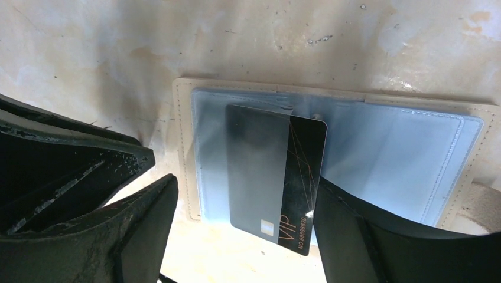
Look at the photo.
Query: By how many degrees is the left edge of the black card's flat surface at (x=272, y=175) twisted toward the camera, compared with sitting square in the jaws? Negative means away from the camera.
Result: -30
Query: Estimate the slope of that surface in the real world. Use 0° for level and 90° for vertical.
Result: 16°.
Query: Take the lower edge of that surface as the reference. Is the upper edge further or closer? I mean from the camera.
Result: Closer.
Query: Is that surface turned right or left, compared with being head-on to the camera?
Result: Left.
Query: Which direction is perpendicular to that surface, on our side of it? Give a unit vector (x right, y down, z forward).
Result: [-0.50, 0.33, -0.80]
